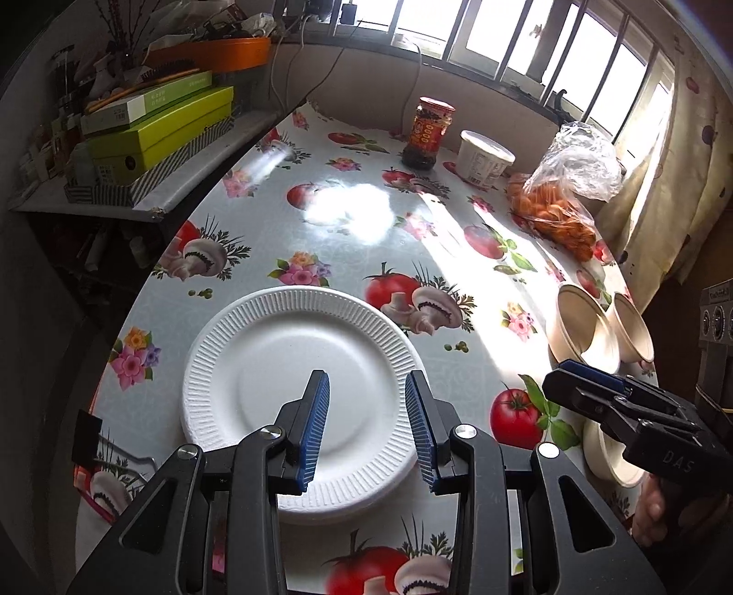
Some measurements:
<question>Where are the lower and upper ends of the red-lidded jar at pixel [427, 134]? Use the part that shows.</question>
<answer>[416, 169] and [437, 100]</answer>
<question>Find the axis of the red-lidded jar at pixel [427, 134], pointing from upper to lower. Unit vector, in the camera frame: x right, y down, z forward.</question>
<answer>(-0.16, 0.62, 0.77)</answer>
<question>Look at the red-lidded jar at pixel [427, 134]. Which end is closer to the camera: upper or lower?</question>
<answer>upper</answer>
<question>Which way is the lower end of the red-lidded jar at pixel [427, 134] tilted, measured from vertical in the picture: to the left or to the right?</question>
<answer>left</answer>
